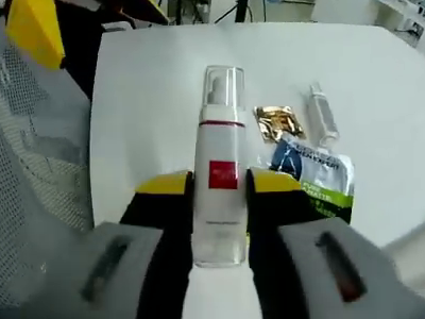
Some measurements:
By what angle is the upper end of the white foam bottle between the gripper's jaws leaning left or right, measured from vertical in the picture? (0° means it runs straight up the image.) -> 1° right
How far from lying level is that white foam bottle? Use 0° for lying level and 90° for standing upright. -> 20°
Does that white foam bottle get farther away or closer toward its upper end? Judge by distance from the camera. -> Farther away
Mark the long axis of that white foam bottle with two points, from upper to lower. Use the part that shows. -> <222, 65> and <219, 268>
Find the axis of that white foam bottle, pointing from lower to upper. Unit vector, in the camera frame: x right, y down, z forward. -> [0.03, -0.98, 0.21]
